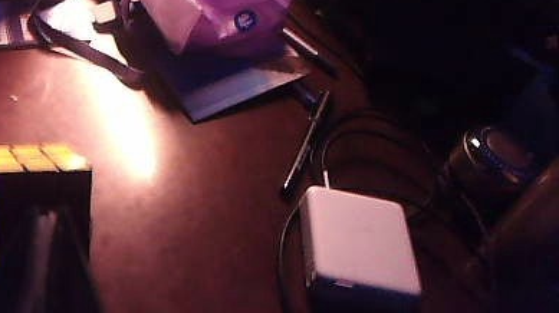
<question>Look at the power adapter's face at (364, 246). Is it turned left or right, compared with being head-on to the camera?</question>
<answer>Right</answer>
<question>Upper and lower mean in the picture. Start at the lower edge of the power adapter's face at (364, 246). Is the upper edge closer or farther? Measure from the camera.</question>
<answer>Farther</answer>
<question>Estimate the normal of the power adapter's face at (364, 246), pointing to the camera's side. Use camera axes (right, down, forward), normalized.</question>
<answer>(0.32, -0.57, -0.75)</answer>
